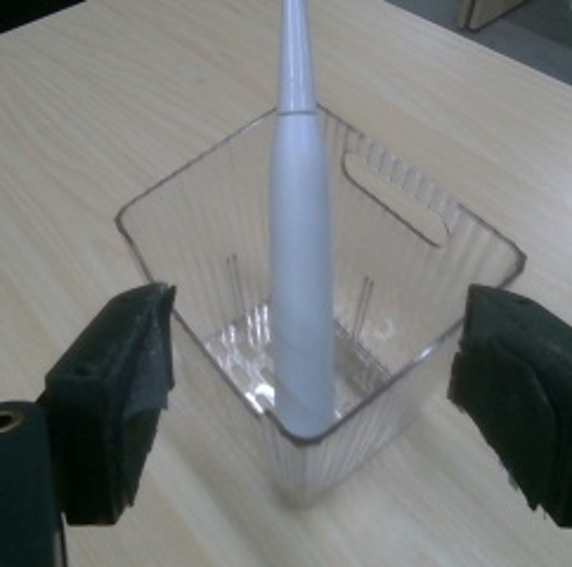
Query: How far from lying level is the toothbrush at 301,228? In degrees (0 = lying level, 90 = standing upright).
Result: 41°.
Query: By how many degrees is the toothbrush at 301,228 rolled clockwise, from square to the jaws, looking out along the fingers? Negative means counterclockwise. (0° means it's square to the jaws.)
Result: -2
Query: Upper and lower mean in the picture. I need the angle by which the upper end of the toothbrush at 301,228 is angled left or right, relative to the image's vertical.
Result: Left by 1°.
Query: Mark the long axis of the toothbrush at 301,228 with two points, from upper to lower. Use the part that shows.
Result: 295,0 and 306,438
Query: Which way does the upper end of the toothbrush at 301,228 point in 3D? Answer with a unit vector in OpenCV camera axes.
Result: [-0.03, -1.00, -0.09]
